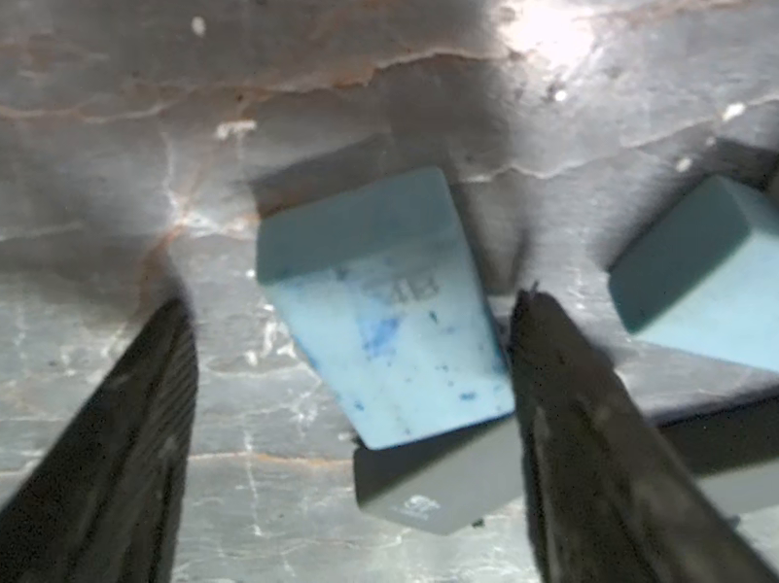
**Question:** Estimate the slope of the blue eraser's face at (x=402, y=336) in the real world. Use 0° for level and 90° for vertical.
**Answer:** 4 degrees.

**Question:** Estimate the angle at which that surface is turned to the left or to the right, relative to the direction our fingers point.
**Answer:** 6 degrees to the right.

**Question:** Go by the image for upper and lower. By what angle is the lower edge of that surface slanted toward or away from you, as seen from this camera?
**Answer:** 57 degrees away from me.

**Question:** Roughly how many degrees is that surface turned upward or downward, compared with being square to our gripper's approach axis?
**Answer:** 3 degrees downward.

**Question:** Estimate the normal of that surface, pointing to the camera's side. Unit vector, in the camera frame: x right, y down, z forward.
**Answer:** [0.14, 0.80, -0.58]

